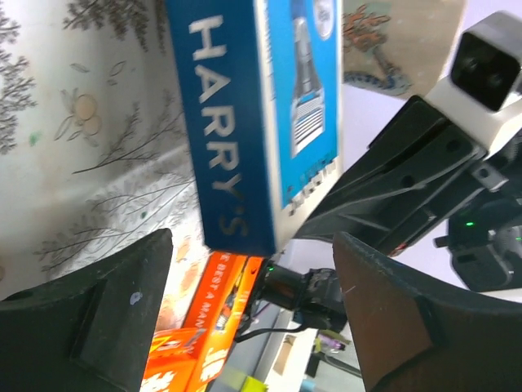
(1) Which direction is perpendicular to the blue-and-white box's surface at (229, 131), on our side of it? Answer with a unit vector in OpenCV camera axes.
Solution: (-0.24, 0.37, -0.90)
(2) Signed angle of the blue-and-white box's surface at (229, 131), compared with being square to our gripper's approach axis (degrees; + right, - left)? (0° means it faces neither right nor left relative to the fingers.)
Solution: -16
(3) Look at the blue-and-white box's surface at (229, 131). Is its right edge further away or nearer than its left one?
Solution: Nearer
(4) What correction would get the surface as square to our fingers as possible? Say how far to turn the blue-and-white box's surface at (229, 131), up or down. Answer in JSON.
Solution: {"turn": "down", "degrees": 27}
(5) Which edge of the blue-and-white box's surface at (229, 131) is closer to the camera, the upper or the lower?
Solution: Upper
